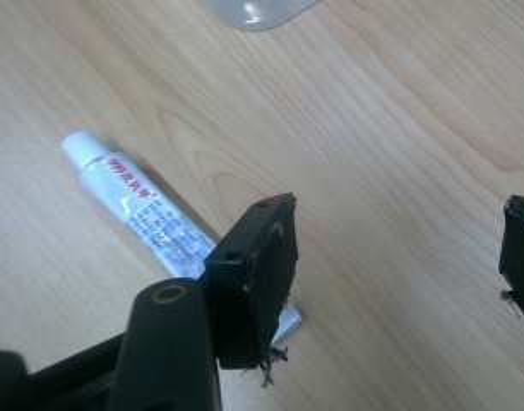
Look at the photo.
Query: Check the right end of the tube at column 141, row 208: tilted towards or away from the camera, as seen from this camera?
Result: towards
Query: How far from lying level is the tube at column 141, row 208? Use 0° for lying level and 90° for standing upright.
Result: 4°
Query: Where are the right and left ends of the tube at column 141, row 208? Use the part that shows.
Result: column 205, row 270 and column 67, row 135
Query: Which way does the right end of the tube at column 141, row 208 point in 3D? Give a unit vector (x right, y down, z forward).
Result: [0.69, 0.70, -0.18]
